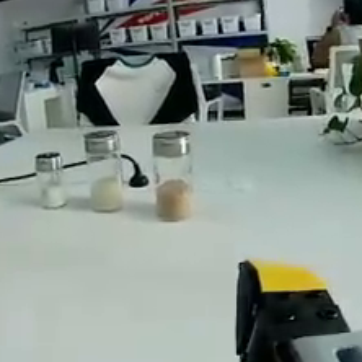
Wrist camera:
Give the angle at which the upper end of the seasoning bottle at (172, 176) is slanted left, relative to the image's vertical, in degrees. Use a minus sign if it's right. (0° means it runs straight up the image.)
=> 5
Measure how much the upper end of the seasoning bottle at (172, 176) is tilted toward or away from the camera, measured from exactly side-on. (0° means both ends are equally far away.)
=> 19° toward
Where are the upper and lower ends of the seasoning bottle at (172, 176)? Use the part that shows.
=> (168, 131) and (176, 221)
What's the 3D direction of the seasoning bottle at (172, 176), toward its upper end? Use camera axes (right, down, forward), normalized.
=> x=-0.08, y=-0.94, z=-0.34
